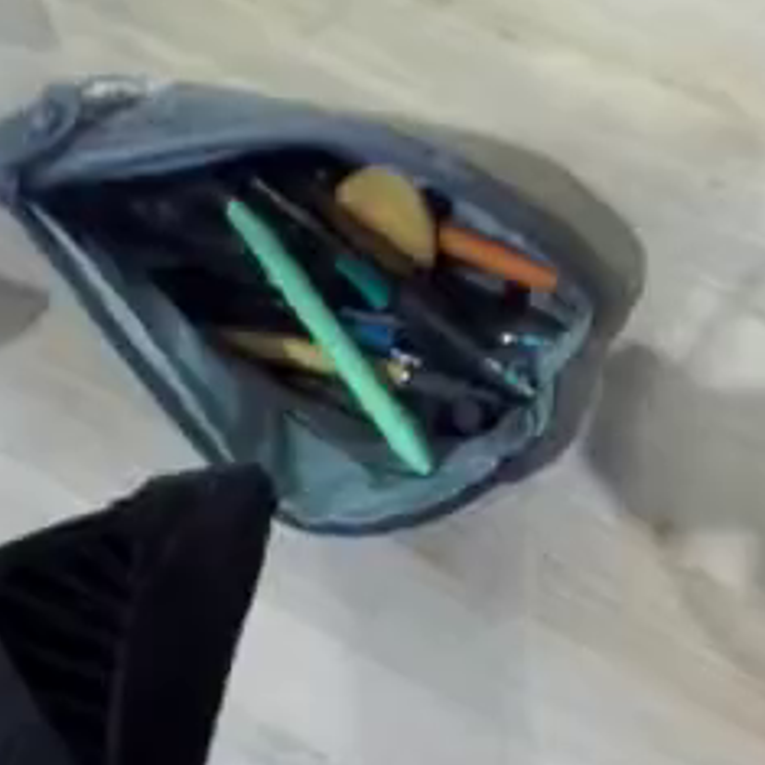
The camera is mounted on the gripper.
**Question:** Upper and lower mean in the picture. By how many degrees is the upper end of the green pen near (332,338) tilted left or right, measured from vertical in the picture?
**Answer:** 36 degrees left.

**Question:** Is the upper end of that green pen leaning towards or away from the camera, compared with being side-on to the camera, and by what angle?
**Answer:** 14 degrees away.

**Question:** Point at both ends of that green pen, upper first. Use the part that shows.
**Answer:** (231,198) and (429,472)

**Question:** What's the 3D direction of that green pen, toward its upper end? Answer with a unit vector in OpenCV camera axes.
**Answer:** x=-0.57, y=-0.80, z=0.19

